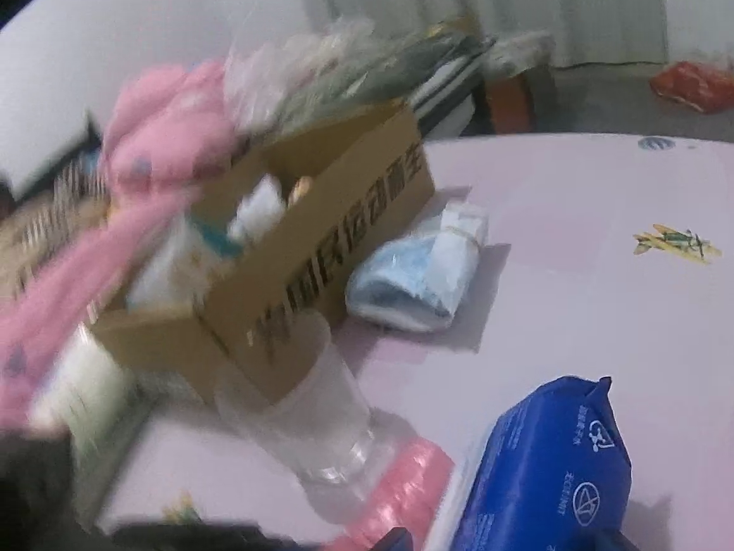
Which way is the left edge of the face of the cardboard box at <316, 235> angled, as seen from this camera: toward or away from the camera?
Toward
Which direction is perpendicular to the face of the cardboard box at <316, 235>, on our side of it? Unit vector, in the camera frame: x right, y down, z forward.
(0.82, 0.01, -0.57)
